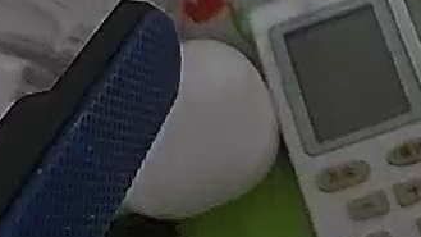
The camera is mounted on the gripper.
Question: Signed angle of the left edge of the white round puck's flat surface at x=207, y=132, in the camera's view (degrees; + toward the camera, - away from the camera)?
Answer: -19

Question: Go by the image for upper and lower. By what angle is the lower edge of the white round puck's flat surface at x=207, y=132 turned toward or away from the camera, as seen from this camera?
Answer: 14° toward

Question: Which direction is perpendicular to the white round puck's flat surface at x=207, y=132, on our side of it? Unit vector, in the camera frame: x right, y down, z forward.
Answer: x=-0.31, y=-0.25, z=-0.92

